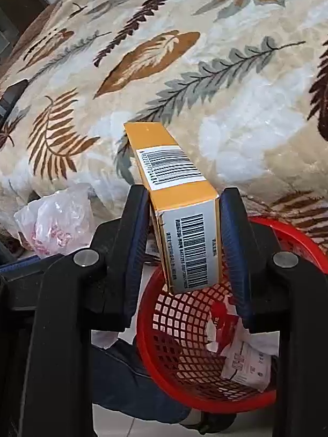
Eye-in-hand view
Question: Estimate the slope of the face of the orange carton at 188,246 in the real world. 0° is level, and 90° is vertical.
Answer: 73°

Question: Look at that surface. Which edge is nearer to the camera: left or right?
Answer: left

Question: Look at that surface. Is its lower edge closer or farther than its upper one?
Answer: farther

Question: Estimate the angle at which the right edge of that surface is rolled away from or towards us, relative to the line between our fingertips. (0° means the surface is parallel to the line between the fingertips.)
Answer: away by 8°

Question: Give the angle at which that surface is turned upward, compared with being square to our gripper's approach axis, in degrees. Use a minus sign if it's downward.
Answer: -3

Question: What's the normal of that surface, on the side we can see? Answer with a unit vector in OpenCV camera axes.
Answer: (0.09, 0.59, -0.80)

